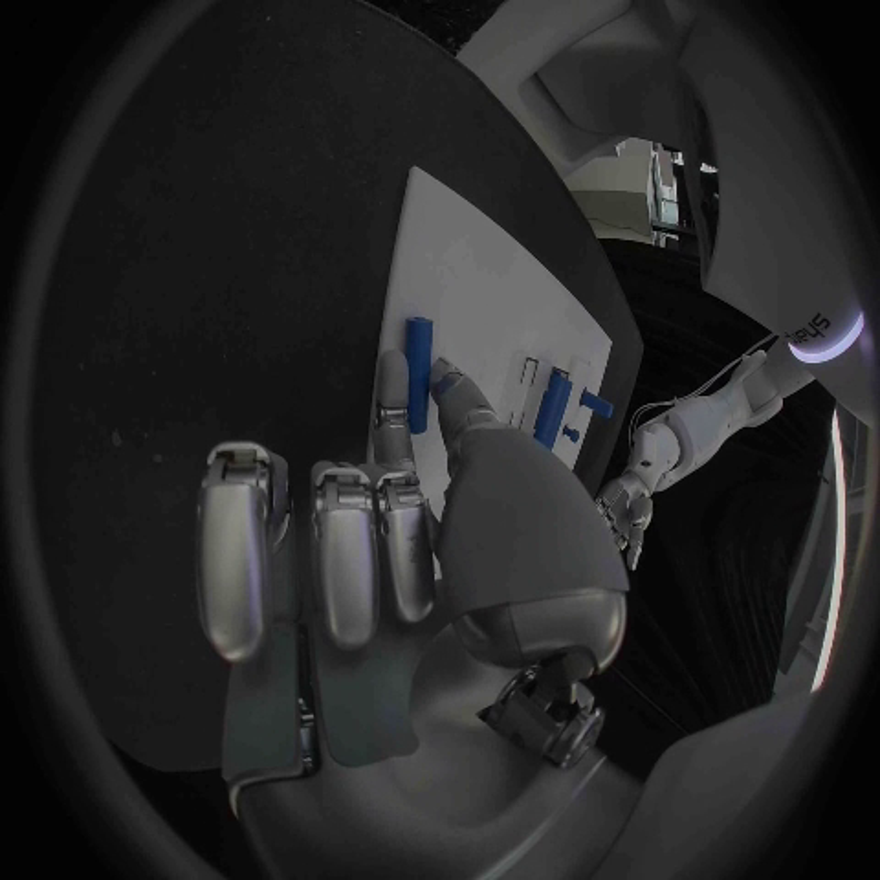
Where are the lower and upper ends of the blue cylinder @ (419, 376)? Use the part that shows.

(418, 433) and (419, 317)

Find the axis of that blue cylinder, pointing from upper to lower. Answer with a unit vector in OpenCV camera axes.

x=-0.04, y=0.91, z=0.42

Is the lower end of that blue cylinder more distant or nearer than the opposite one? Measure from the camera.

More distant

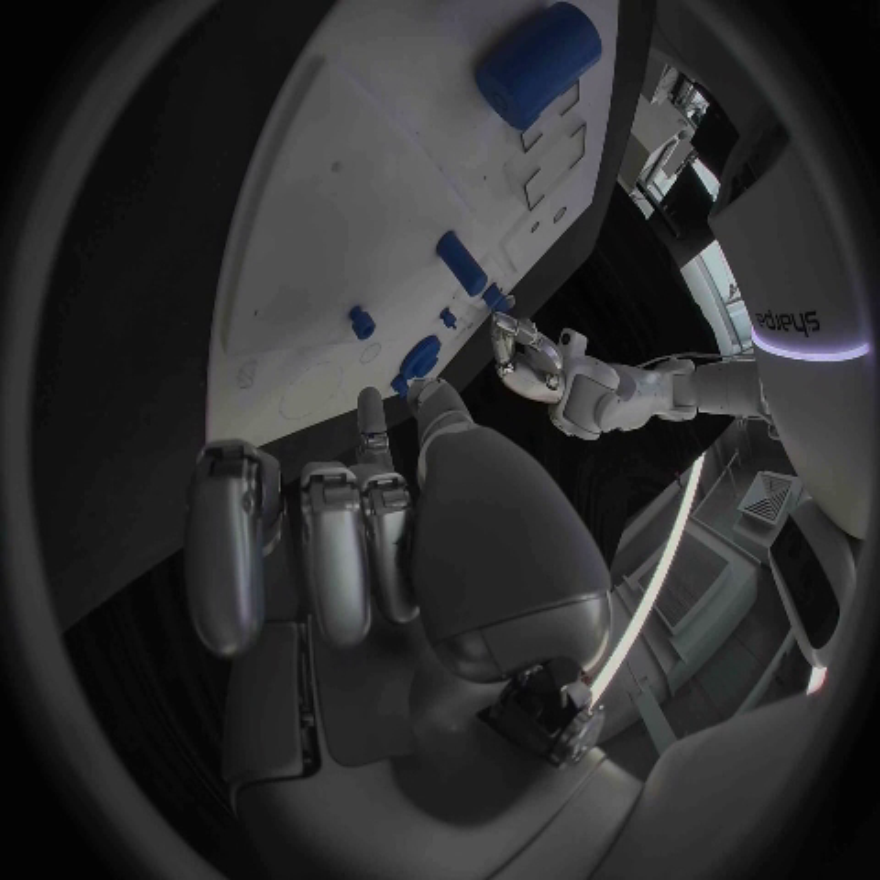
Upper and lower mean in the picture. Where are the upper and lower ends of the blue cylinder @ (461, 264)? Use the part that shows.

(441, 237) and (481, 290)

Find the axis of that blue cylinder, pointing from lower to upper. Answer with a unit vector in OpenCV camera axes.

x=-0.61, y=-0.79, z=-0.04

